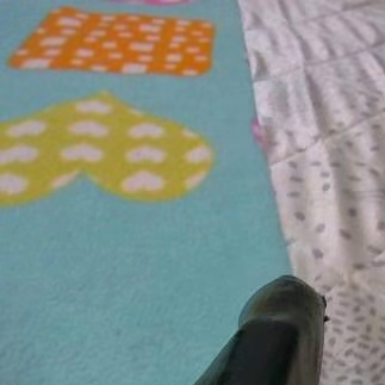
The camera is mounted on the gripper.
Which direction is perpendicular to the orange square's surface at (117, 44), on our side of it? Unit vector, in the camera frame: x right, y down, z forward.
(-0.07, -0.84, -0.54)
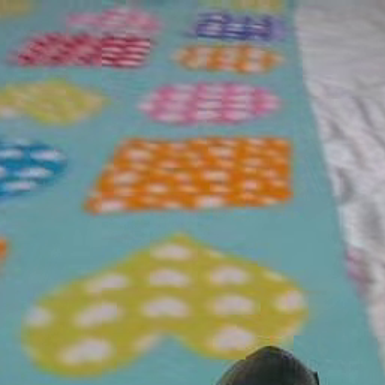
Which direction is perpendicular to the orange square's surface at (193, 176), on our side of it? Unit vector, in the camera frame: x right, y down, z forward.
(-0.10, -0.92, -0.38)
